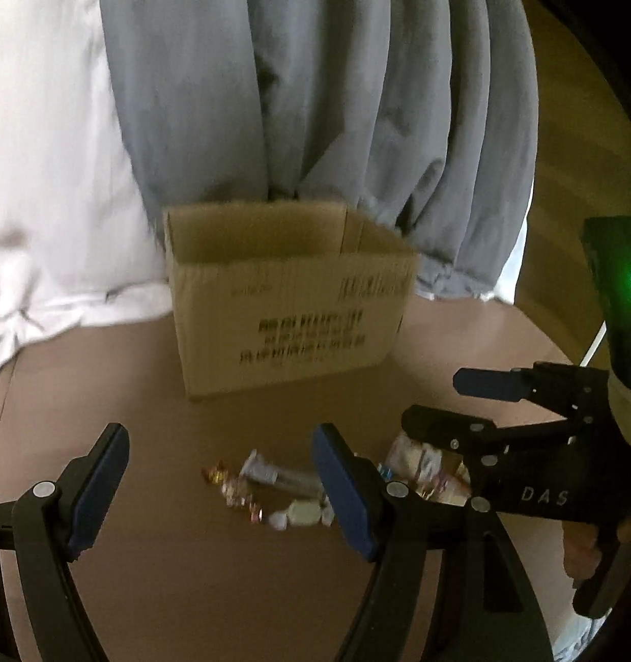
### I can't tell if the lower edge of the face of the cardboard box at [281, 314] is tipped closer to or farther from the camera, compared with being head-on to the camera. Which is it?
farther

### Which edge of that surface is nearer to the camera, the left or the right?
the left edge

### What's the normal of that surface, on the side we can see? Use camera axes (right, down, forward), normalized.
x=0.38, y=0.65, z=-0.65

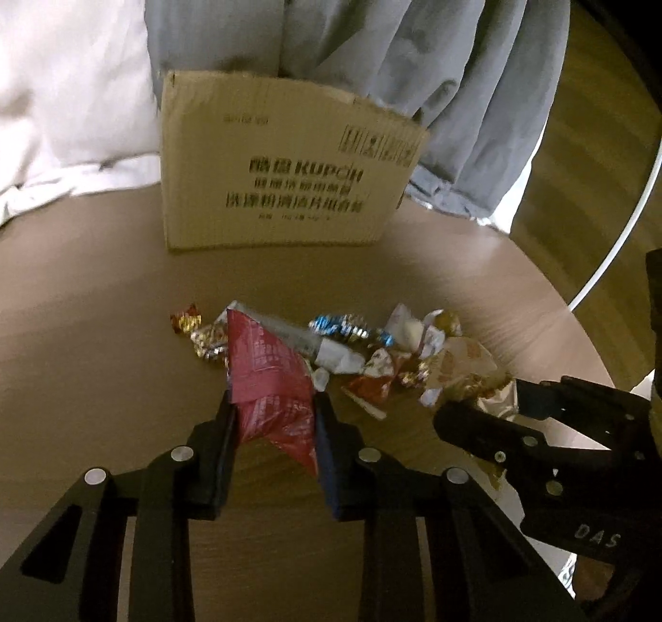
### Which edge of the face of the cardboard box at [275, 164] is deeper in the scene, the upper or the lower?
the lower edge

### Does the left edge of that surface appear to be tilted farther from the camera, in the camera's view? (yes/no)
no

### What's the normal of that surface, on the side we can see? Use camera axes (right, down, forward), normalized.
x=0.35, y=0.79, z=-0.49

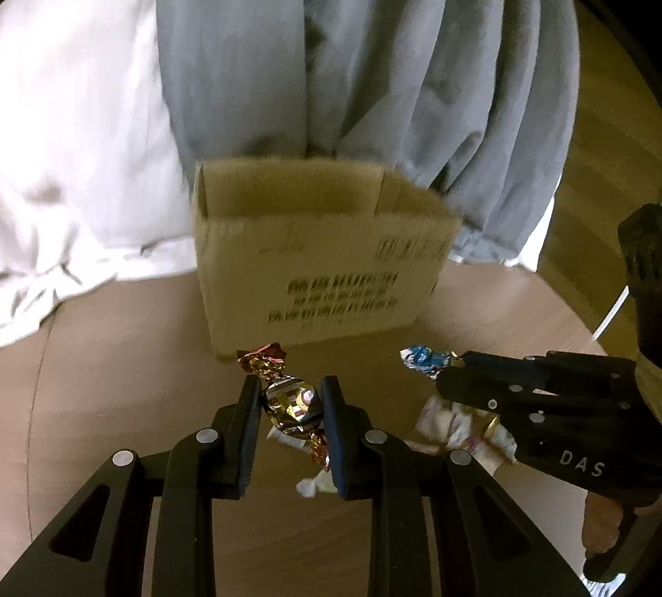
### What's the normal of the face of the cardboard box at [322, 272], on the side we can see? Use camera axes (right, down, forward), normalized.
x=0.33, y=0.70, z=-0.63

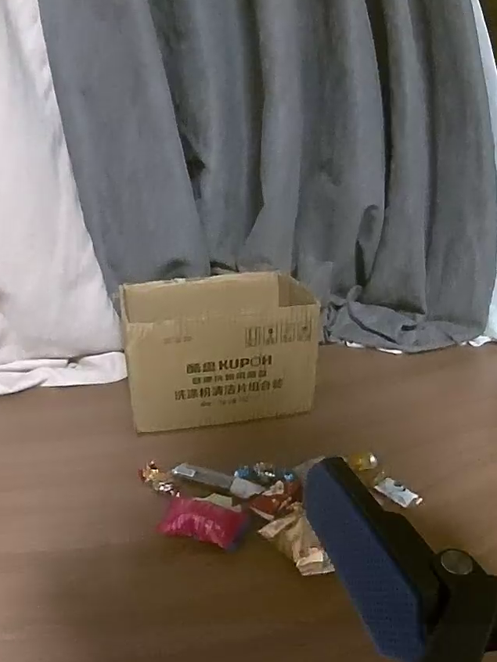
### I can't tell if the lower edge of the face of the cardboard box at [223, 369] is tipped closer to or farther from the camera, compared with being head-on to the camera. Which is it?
farther

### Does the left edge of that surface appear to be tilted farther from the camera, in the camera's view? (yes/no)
no

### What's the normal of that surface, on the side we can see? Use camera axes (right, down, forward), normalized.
x=0.25, y=0.42, z=-0.87

